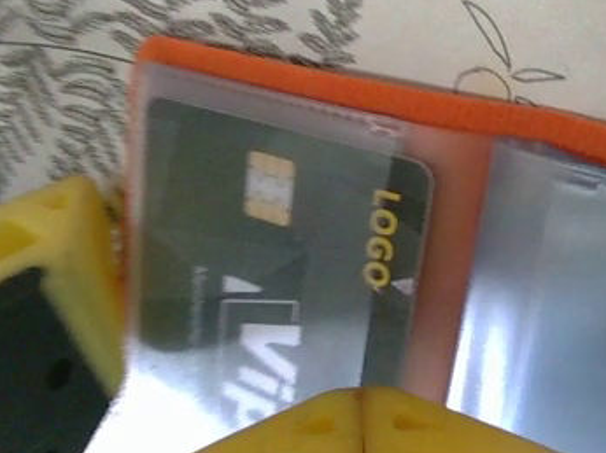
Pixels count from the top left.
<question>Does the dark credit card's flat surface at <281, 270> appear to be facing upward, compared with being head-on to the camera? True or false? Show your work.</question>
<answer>Normal (right, down, forward): [-0.55, 0.25, -0.80]
Result: false</answer>
